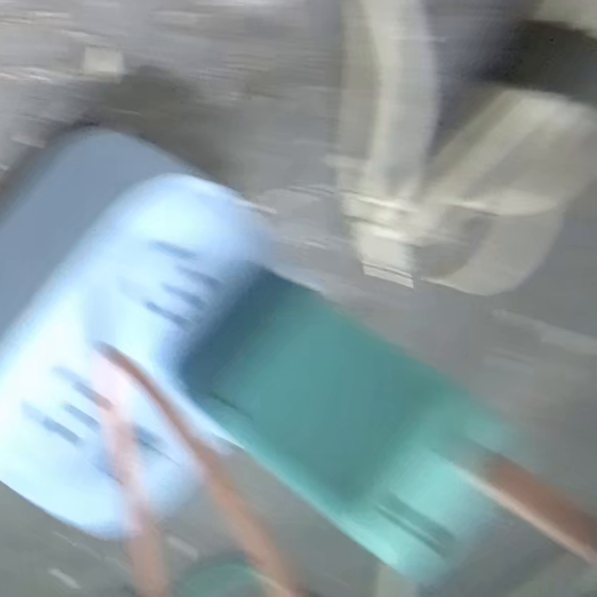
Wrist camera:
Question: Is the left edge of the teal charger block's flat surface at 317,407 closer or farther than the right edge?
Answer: Farther

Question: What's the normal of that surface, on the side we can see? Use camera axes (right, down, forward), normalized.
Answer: x=-0.28, y=-0.32, z=-0.90

